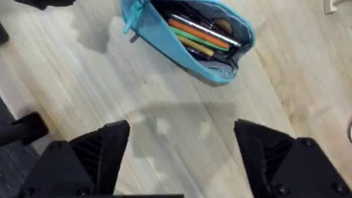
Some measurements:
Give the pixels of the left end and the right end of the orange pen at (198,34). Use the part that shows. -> (168,20) and (229,47)
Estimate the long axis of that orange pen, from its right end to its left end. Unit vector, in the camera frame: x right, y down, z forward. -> x=-0.93, y=-0.35, z=-0.12
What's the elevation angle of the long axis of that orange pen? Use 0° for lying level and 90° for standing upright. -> 3°
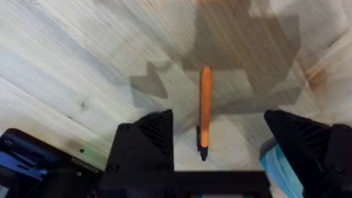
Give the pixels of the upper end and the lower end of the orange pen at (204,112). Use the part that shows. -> (206,66) and (202,160)
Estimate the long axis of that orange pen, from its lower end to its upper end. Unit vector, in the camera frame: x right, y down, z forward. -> x=-0.05, y=-0.80, z=-0.60
